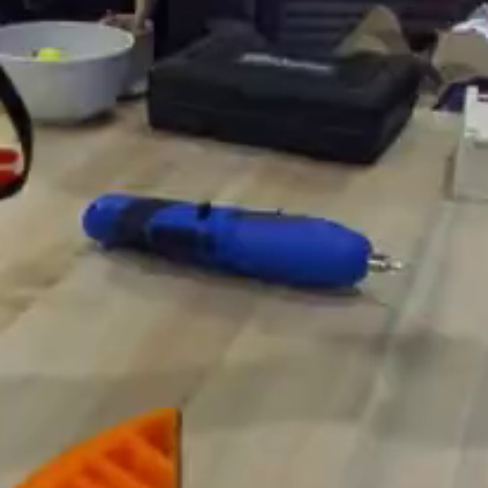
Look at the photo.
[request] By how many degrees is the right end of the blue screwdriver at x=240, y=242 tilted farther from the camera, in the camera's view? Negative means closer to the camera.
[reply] -17
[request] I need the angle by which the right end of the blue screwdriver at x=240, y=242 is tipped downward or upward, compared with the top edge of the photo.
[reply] downward by 9°
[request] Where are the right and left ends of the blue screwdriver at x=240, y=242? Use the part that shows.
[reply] x=399, y=268 and x=84, y=216
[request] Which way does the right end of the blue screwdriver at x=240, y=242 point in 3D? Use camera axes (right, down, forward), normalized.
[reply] (0.95, 0.16, -0.28)
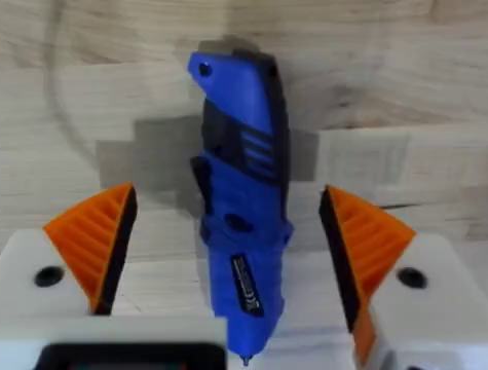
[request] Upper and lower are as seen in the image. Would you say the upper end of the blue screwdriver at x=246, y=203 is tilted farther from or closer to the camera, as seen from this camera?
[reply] closer to the camera
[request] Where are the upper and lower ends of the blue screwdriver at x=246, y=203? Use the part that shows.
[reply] x=246, y=49 and x=246, y=365
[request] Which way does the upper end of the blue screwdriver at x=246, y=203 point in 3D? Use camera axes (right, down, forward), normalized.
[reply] (0.00, -0.92, -0.40)
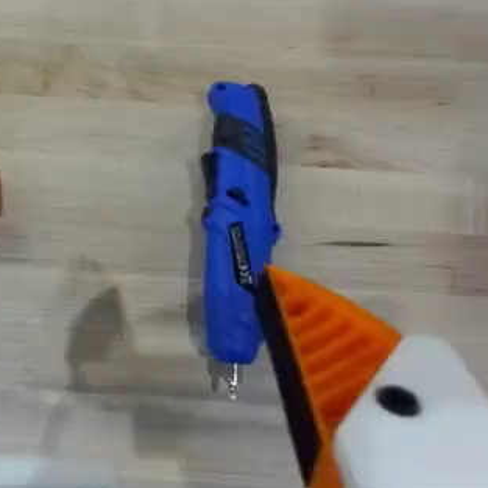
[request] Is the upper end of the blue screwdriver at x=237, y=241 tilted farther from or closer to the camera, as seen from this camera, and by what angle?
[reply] farther from the camera by 13°
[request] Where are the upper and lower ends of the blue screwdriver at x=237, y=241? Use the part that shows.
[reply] x=248, y=83 and x=226, y=397
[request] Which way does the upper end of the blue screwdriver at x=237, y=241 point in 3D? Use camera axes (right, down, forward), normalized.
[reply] (0.07, -0.98, 0.20)
